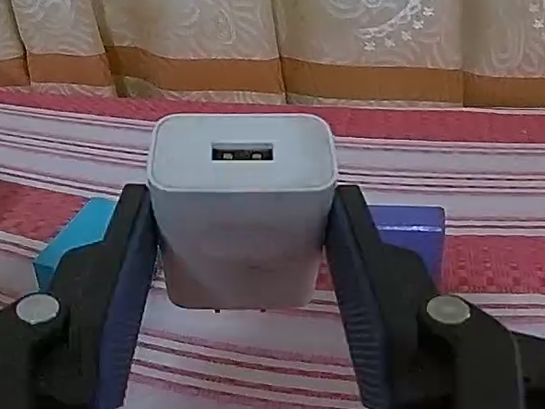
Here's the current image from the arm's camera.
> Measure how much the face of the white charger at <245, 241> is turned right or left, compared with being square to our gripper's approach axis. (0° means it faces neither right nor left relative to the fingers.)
0 degrees
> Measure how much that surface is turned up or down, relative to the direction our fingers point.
Down by 10 degrees
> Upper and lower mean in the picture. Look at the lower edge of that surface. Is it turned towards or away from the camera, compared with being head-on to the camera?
Away
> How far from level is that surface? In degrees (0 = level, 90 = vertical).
82 degrees
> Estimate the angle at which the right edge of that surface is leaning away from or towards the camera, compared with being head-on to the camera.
Away by 1 degree
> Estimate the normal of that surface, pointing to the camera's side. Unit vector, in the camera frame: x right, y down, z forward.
x=0.05, y=0.65, z=-0.76
